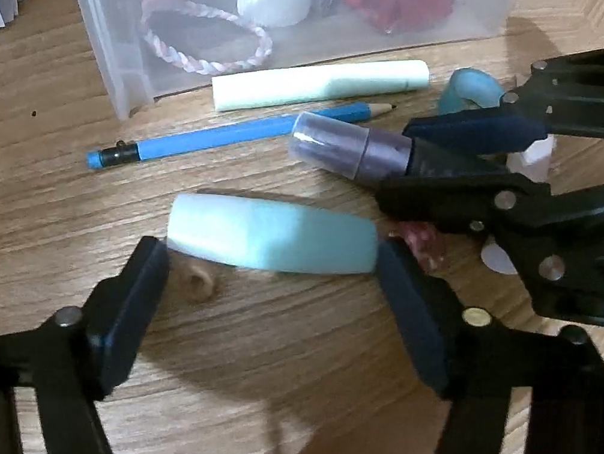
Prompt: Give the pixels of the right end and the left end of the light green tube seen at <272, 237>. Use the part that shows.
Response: <378, 249> and <168, 220>

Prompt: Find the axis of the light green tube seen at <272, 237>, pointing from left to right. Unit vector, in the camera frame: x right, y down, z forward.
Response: (0.99, 0.13, 0.10)

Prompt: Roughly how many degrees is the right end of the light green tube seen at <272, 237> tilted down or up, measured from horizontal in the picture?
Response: 8° down

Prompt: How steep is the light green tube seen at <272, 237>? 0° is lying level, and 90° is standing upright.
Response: 0°

